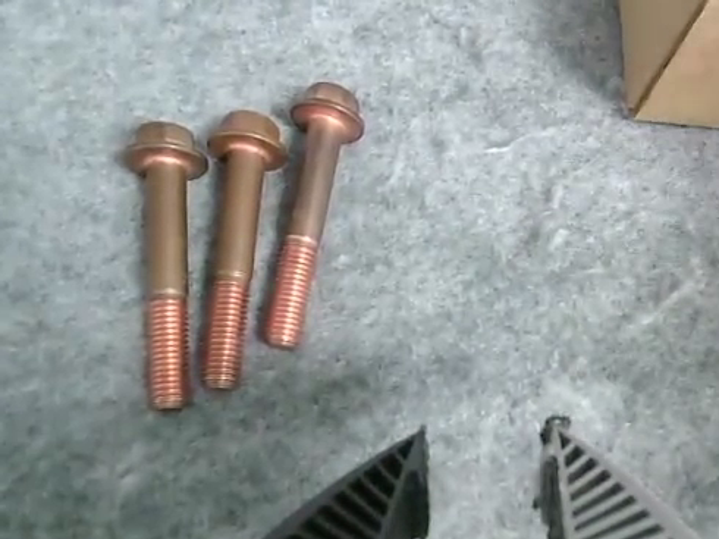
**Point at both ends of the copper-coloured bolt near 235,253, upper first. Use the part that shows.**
251,111 and 219,389

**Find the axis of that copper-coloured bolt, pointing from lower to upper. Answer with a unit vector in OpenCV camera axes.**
[0.08, -0.94, 0.32]

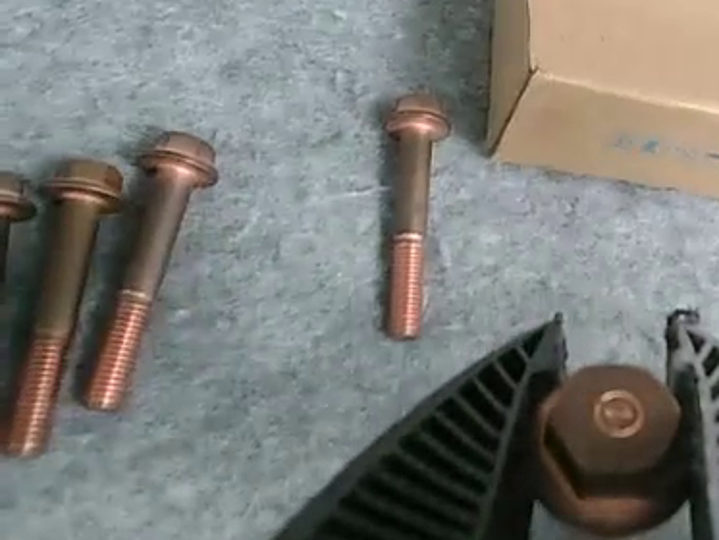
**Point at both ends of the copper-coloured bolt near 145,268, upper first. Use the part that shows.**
189,134 and 100,409

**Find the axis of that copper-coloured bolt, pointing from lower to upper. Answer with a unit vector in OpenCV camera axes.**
[0.20, -0.94, 0.29]

